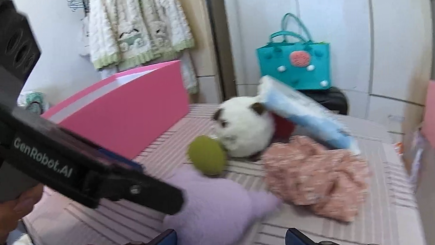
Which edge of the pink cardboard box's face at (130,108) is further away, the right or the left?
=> The right edge.
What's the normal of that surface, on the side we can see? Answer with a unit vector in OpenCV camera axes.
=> x=0.90, y=0.05, z=-0.44
